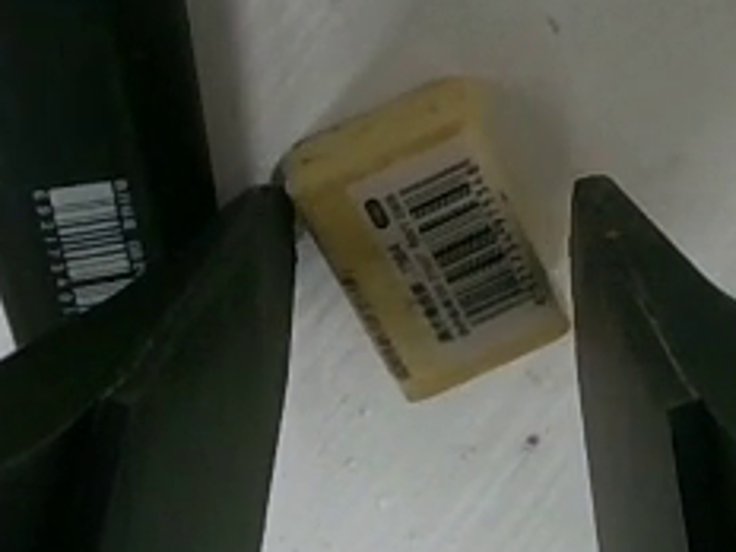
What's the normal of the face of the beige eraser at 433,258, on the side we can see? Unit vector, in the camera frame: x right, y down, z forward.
(0.07, 0.50, -0.86)
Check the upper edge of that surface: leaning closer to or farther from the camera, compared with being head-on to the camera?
closer
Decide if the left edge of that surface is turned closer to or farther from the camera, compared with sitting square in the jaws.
closer
